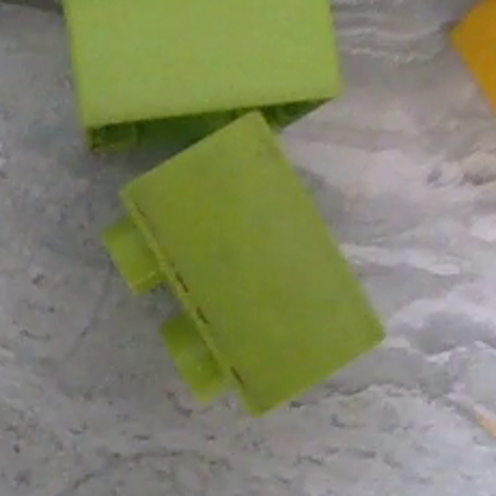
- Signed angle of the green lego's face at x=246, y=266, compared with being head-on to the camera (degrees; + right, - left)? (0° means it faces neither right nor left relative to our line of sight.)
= 7
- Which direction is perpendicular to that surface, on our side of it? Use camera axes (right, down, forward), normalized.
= x=0.13, y=0.05, z=-0.99
